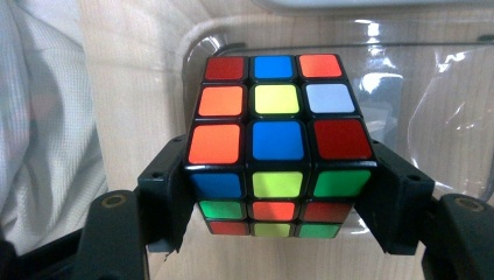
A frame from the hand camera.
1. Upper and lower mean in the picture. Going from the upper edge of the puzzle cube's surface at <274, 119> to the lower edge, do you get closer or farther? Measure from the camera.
closer
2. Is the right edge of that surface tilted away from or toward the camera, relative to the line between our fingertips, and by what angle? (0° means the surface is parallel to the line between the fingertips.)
toward by 3°
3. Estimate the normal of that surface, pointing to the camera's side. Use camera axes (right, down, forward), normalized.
x=-0.05, y=-0.55, z=-0.84
